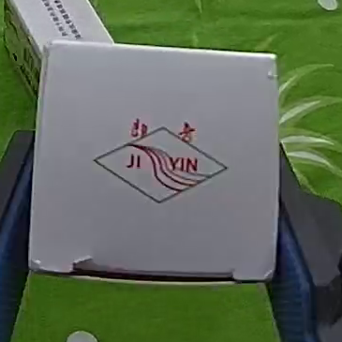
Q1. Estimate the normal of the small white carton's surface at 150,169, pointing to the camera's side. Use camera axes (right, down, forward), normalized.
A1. x=0.11, y=-0.13, z=-0.98

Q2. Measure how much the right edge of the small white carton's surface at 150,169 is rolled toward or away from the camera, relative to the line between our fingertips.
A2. 3° away.

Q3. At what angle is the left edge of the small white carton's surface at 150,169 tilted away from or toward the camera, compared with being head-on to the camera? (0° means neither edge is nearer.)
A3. 5° toward.

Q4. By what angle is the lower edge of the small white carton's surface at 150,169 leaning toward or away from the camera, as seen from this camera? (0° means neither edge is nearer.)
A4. 8° toward.

